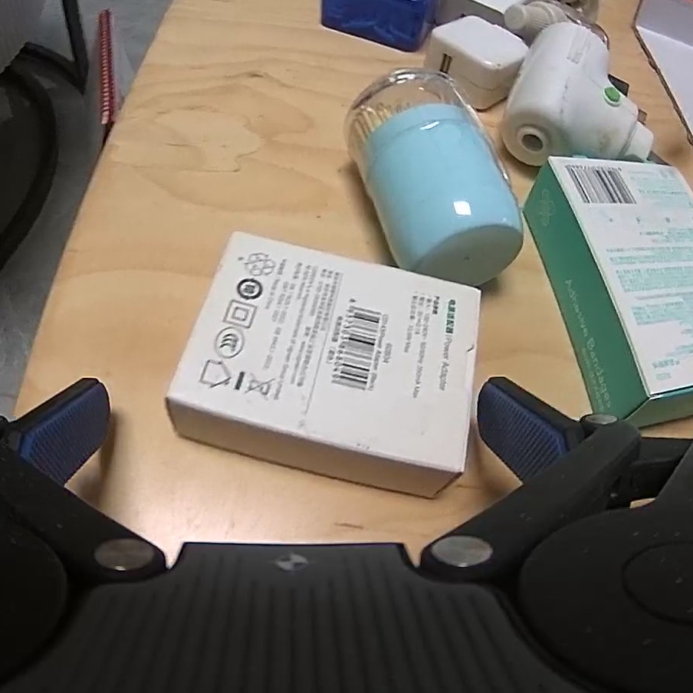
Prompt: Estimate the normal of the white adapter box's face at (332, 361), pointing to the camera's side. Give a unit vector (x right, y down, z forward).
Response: x=0.15, y=-0.49, z=-0.86

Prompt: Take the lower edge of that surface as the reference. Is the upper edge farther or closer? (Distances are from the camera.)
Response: farther

